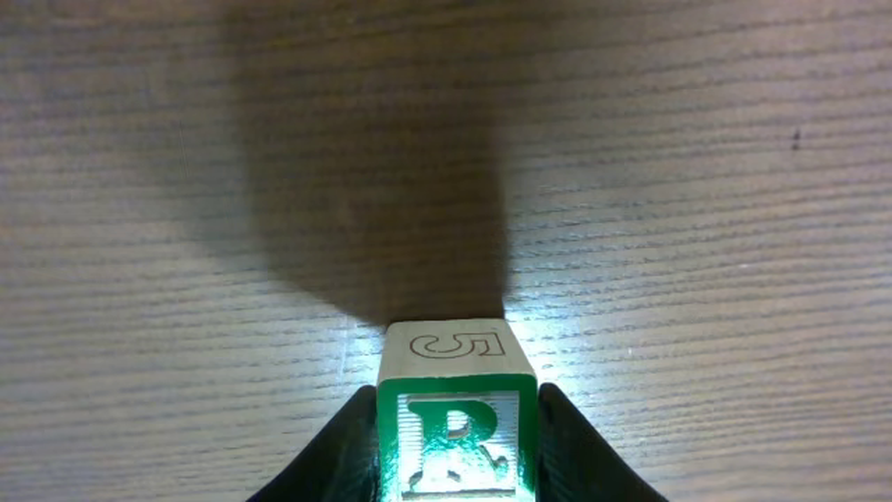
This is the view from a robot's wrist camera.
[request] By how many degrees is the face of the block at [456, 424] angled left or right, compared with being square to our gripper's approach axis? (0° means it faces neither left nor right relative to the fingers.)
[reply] right by 2°
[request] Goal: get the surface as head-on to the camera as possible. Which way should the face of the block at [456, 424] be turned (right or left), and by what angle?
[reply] turn it left by 3°
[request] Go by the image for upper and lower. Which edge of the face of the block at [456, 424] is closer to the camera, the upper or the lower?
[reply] upper
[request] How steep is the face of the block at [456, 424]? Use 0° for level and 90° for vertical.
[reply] 17°
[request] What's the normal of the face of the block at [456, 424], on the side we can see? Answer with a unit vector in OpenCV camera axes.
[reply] x=0.02, y=0.08, z=-1.00
